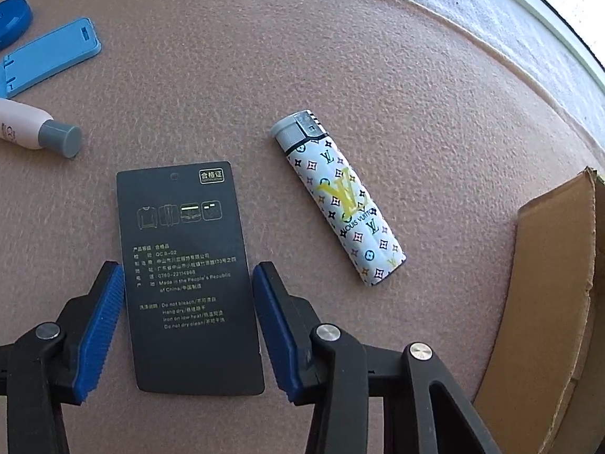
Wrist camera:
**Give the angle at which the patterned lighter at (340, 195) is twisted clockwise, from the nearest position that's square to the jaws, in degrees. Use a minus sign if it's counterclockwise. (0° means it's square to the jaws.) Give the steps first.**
Ends: upper (287, 114); lower (386, 278)
Axis, lower to upper (right, down, forward): (-0.50, -0.86, 0.06)
Fingers: (-0.33, -0.37, 0.87)
Result: -31

